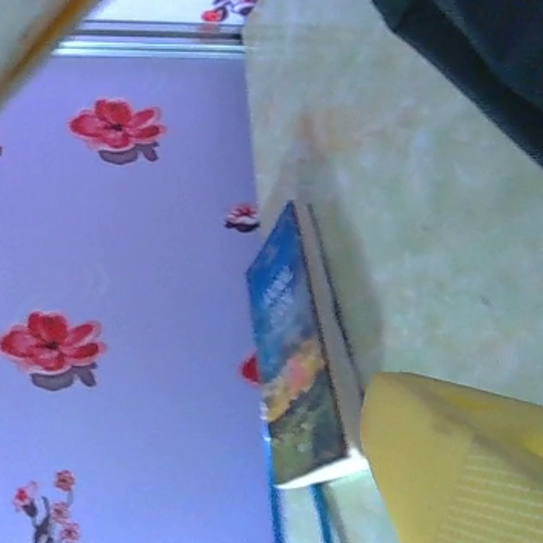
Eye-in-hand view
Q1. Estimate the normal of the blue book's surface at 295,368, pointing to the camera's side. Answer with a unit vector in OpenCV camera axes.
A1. [-0.93, -0.01, -0.36]

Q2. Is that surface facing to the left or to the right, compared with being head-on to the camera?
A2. left

